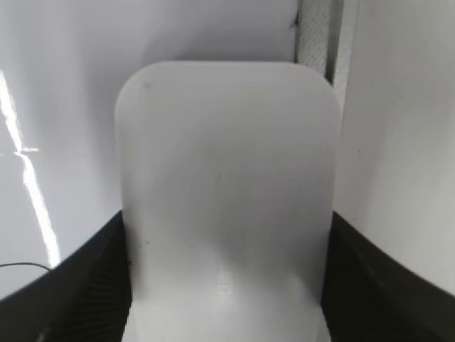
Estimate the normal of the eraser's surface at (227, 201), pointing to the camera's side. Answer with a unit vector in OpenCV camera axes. (0.00, 0.26, -0.96)
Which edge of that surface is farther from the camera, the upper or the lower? The lower edge
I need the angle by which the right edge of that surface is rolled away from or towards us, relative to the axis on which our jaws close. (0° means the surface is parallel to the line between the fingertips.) Towards us by 1°
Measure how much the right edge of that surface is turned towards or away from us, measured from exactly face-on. 0°
